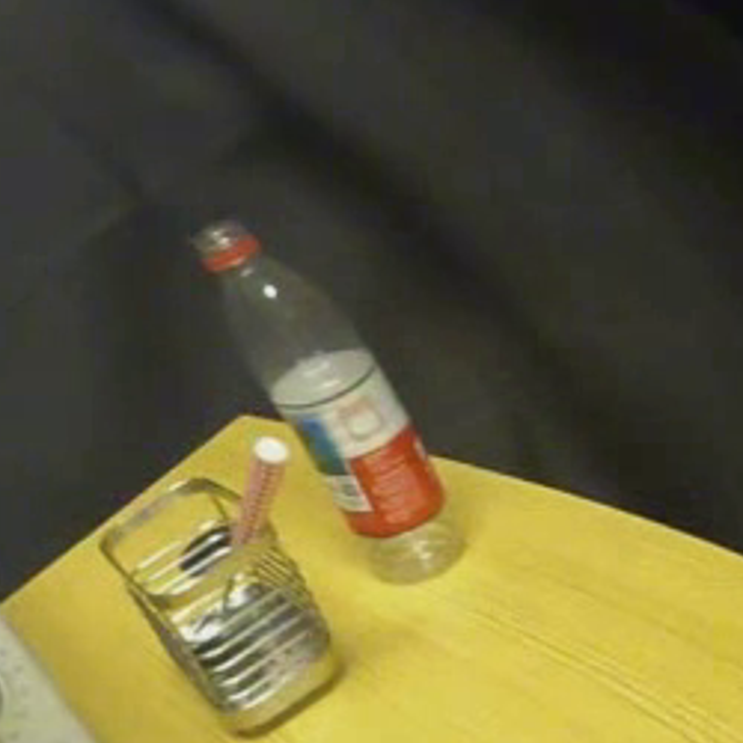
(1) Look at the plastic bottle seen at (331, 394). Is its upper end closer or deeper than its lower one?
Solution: closer
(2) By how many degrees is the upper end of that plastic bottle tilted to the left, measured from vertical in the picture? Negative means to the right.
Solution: 32
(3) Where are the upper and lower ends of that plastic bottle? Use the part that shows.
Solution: (208, 226) and (429, 575)
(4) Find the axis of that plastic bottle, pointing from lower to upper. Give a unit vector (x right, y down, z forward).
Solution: [-0.45, -0.87, -0.19]
